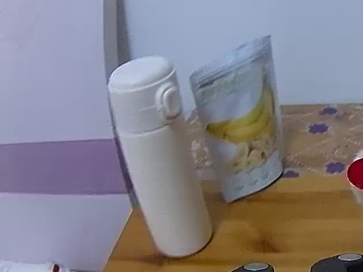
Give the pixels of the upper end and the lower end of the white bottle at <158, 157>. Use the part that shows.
<139, 58> and <188, 254>

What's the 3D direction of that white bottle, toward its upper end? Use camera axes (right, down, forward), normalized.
[-0.19, -0.87, -0.46]

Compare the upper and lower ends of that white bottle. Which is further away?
lower

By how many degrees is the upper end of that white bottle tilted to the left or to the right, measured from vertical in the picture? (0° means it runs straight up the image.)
14 degrees left

